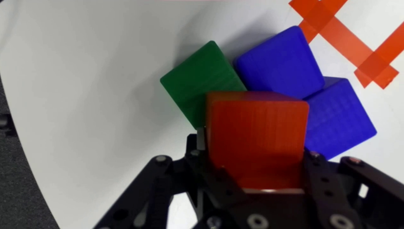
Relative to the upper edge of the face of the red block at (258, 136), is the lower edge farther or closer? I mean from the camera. farther
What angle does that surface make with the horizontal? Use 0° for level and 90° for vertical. 2°
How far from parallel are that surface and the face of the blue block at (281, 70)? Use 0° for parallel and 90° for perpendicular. 2°
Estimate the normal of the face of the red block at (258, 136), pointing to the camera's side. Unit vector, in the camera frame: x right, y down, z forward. (-0.03, 0.23, -0.97)
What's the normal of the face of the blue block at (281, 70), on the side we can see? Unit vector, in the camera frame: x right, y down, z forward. (-0.05, 0.22, -0.97)
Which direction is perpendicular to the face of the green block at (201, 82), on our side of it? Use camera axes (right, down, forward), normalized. (-0.07, 0.23, -0.97)
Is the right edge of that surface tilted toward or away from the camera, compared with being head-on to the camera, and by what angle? 4° toward
